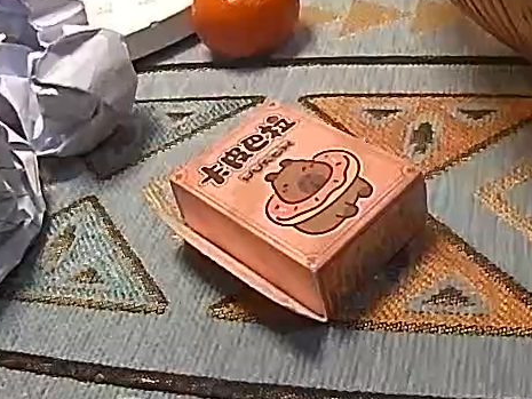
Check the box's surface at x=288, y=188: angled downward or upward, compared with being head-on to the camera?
upward

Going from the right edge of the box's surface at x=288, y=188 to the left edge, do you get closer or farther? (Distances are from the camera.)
farther

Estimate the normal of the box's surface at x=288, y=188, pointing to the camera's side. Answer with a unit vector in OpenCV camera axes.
[-0.22, -0.70, -0.68]

